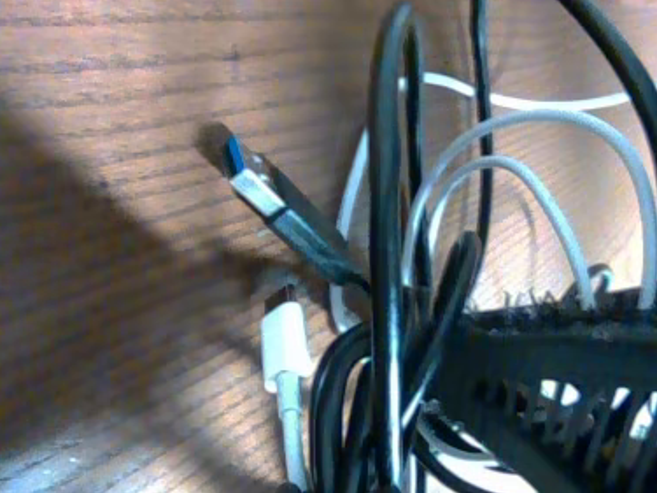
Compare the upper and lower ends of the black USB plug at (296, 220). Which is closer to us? Upper.
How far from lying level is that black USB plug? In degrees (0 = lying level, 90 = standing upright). 7°.
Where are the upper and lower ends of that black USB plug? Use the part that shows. (224, 143) and (364, 292)
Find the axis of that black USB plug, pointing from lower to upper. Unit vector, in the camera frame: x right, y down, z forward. [-0.54, -0.58, -0.60]
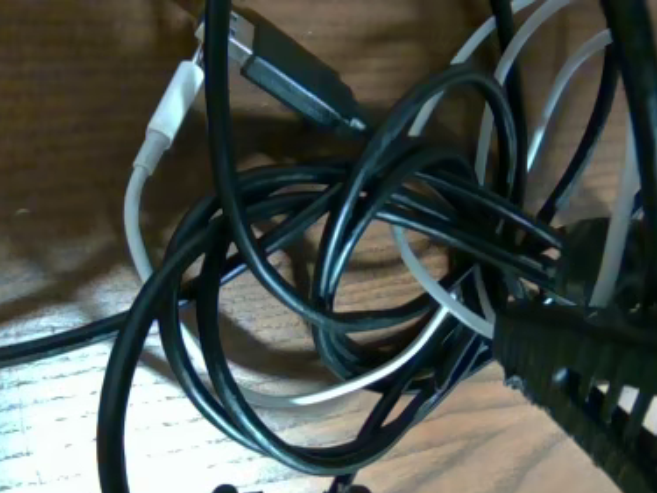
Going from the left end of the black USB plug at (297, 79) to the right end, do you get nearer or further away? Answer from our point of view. Further away.
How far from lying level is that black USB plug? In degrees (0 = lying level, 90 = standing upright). 1°.
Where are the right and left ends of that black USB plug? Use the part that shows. (366, 129) and (224, 26)
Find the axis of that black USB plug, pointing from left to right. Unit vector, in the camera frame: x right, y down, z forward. [0.76, 0.43, 0.49]
